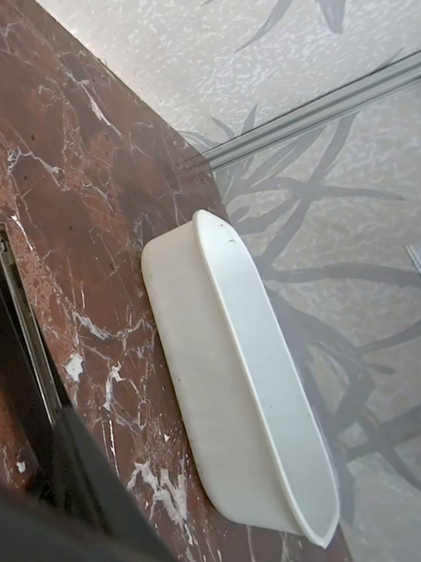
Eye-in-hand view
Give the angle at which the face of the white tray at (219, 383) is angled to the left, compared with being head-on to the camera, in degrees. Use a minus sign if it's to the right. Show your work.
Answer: Normal (right, down, forward): (-0.45, -0.01, -0.89)
Result: 27
